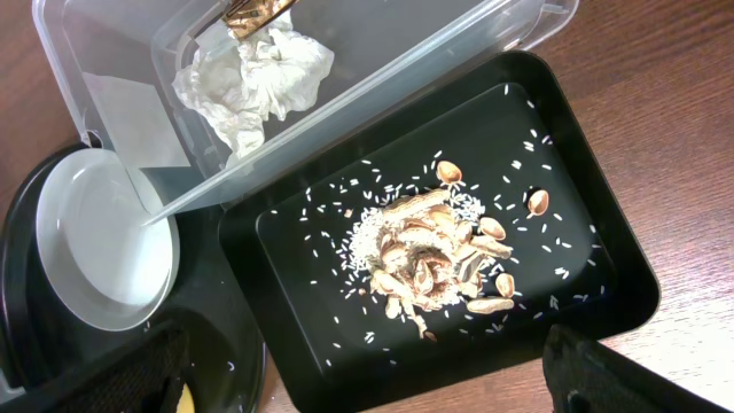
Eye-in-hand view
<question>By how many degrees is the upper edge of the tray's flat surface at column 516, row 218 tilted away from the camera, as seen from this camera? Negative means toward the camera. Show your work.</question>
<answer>Normal (right, down, forward): (-0.30, 0.08, -0.95)
Result: -6</answer>
